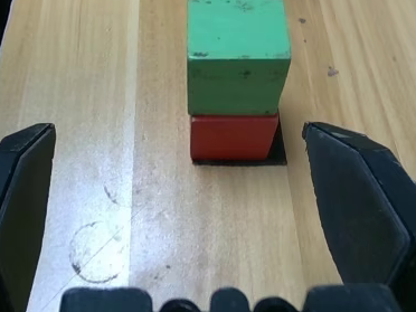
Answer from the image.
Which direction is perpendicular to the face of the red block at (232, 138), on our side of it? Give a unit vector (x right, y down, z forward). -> [0.03, 0.87, -0.49]
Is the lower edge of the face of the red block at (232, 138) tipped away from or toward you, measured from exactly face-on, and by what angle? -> away from me by 58°
